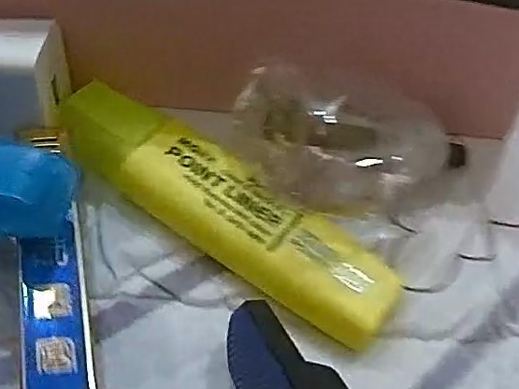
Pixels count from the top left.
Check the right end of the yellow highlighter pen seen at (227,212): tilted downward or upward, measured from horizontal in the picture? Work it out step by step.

Ends: right (386,325); left (64,102)
Result: down

